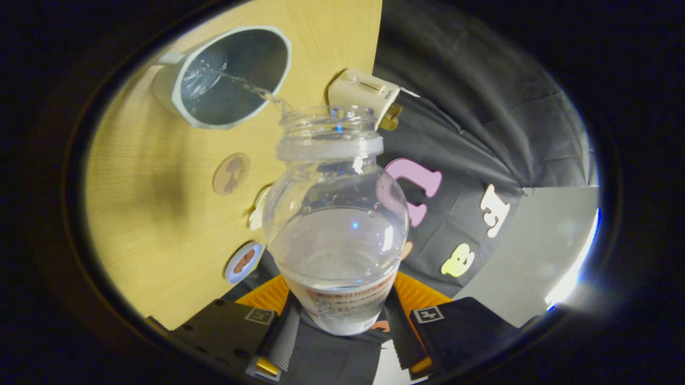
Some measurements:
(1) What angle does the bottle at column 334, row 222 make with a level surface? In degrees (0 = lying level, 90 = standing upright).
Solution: 35 degrees
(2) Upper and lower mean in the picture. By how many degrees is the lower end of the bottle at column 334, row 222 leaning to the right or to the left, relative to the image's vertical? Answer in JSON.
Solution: {"direction": "right", "degrees": 6}
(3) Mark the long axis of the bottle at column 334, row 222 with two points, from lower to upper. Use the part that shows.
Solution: column 348, row 335 and column 325, row 106
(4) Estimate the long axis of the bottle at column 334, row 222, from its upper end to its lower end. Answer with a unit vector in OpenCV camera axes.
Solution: (0.07, 1.00, 0.06)
